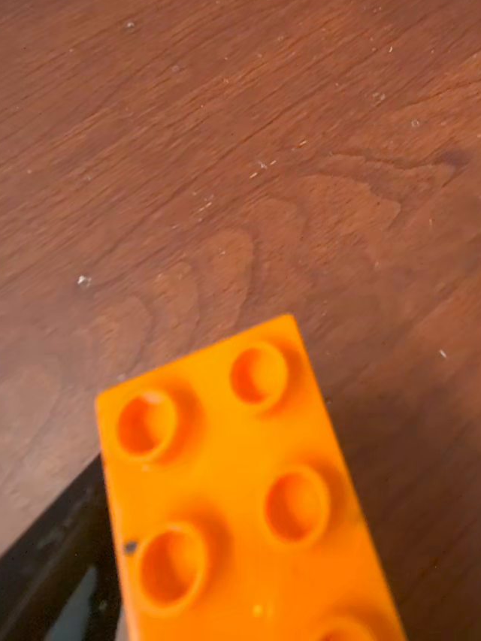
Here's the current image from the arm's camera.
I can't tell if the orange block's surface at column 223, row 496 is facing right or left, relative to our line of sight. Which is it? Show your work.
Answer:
Normal (right, down, forward): x=-0.16, y=-0.26, z=-0.95
Result: Left
